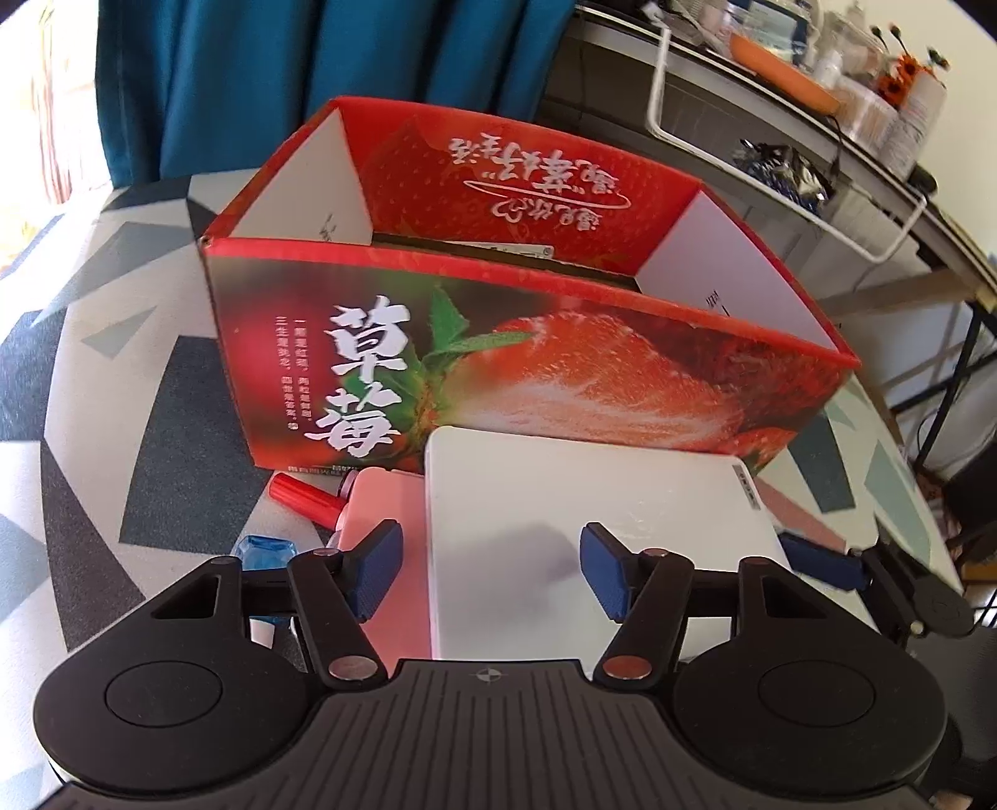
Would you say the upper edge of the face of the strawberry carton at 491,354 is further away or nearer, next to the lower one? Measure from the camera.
Nearer

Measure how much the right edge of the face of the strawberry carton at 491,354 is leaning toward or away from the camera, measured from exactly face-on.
Away by 6°

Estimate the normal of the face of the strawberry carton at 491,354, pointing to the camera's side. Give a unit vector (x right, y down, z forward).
x=0.09, y=0.74, z=-0.67

